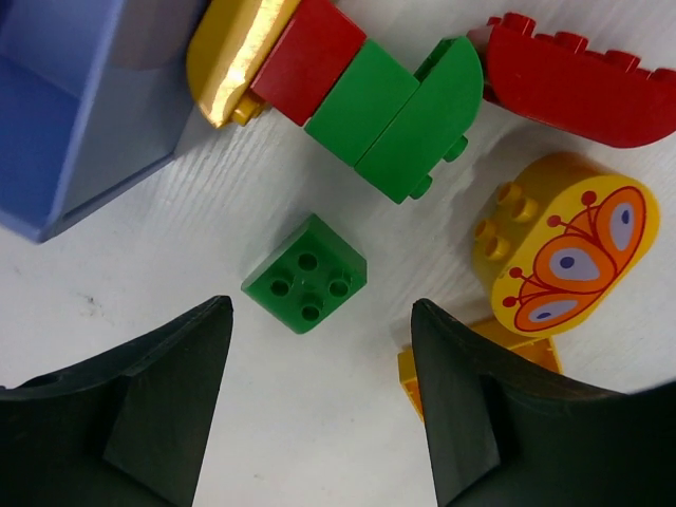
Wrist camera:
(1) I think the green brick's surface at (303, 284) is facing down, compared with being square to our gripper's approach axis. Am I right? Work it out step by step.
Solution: Normal (right, down, forward): x=-0.04, y=0.40, z=-0.91
Fingers: x=0.00, y=-0.76, z=0.65
Result: No.
